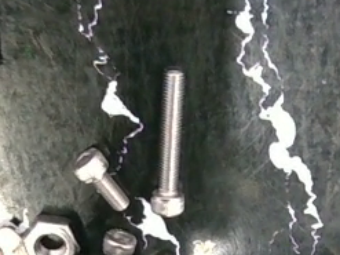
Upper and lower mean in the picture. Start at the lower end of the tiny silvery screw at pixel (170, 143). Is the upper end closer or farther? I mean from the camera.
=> Closer
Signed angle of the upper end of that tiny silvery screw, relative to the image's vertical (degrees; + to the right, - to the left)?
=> 3
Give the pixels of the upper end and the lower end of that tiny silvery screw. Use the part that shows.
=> (174, 68) and (167, 217)
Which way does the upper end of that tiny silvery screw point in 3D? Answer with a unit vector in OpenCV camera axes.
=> [0.04, -0.97, -0.23]
